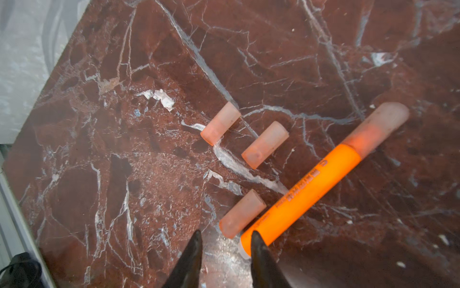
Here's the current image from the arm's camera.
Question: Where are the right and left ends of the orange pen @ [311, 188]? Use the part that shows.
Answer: [402, 104] and [240, 253]

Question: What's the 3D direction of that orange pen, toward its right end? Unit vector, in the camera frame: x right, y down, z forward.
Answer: [0.72, -0.69, -0.07]

